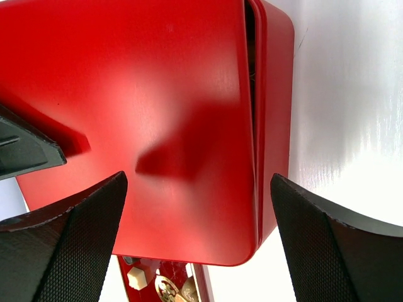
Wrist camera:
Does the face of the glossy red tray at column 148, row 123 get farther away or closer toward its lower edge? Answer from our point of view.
farther away
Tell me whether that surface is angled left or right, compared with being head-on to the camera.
left
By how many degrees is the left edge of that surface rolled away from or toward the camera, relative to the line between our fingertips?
15 degrees away from the camera
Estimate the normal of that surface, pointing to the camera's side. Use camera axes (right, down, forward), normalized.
x=-0.26, y=0.34, z=-0.90
